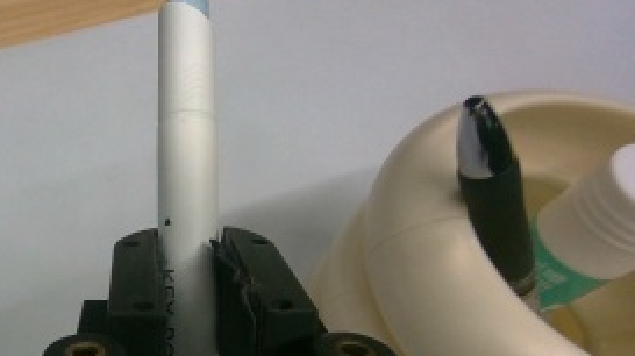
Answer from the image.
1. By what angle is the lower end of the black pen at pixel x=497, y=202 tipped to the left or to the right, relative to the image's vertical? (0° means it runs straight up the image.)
15° right
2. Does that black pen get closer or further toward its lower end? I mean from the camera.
further
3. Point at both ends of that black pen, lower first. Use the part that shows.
x=525, y=309 and x=468, y=98
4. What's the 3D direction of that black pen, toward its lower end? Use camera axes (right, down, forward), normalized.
(0.38, 0.72, 0.59)
